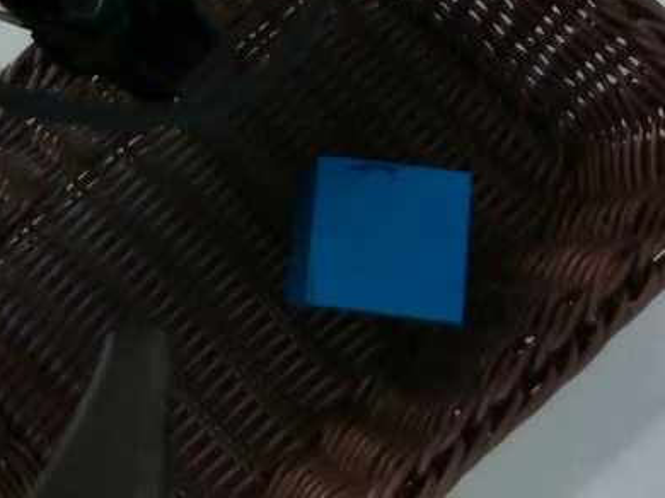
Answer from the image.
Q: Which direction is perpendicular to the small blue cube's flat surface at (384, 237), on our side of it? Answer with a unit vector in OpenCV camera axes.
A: x=0.15, y=-0.14, z=-0.98
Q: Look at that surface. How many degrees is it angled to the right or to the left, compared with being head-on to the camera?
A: to the right by 11 deg
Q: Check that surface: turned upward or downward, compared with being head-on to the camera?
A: upward
